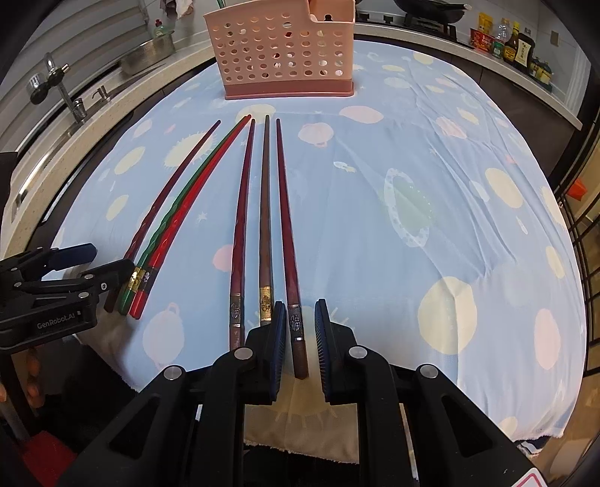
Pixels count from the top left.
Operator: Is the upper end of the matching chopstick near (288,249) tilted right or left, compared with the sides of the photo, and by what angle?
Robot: 5° left
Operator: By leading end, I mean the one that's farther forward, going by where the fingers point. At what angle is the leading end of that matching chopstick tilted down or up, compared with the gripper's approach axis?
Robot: 46° up
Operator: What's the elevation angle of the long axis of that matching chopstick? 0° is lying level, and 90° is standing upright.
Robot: 1°
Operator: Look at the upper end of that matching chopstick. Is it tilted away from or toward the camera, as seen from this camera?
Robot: Away
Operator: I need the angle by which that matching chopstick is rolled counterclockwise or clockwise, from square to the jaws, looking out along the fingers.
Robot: 9° counterclockwise
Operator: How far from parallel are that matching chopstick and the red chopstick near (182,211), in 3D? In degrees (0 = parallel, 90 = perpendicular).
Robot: 20°
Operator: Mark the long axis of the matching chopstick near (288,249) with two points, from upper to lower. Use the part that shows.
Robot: (277,118) and (302,378)
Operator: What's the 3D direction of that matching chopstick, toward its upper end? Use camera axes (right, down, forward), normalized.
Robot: [-0.10, -0.85, 0.52]
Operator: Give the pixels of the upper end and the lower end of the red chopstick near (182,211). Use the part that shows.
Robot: (250,115) and (133,317)
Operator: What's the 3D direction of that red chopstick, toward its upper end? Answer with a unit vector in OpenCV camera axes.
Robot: [0.25, -0.84, 0.48]
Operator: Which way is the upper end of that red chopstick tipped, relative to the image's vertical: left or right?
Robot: Right
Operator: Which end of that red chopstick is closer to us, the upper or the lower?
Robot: Lower
